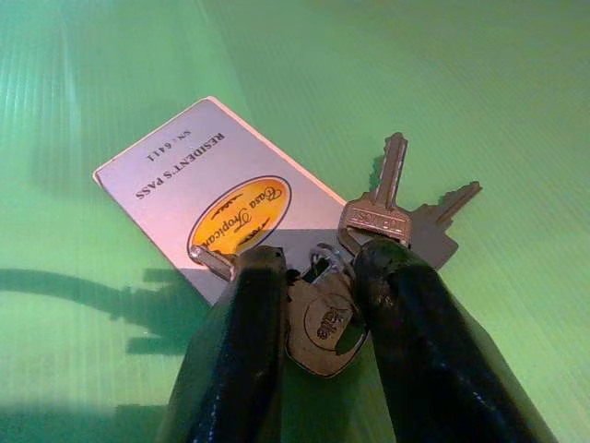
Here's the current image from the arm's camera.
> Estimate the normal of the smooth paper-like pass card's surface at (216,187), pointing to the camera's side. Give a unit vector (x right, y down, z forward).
(0.02, -0.52, -0.85)
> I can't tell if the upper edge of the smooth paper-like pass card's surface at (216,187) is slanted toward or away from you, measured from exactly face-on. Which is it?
Away from me.
